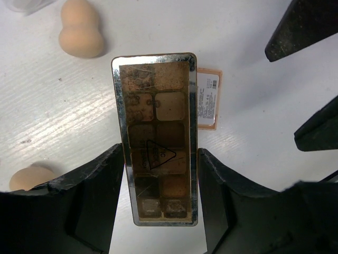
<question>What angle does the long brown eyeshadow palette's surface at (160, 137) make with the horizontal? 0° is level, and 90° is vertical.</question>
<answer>15 degrees.</answer>
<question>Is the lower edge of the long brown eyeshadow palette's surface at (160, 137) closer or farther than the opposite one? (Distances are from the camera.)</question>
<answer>Farther.</answer>
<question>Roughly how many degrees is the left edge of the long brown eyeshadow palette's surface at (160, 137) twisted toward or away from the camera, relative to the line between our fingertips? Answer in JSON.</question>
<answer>{"direction": "away", "degrees": 1}</answer>
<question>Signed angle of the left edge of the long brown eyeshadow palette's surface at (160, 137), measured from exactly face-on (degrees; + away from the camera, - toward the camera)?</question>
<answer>4</answer>
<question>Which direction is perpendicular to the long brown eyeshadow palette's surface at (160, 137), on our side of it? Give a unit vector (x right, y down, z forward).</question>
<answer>(-0.03, 0.29, -0.96)</answer>
